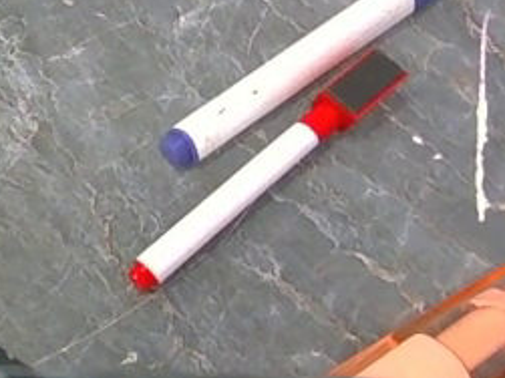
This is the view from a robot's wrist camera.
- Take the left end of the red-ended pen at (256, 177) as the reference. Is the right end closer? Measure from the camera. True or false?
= False.
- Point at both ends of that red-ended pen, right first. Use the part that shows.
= (392, 61) and (133, 282)
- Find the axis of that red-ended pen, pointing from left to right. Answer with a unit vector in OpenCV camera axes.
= (0.69, -0.65, 0.32)
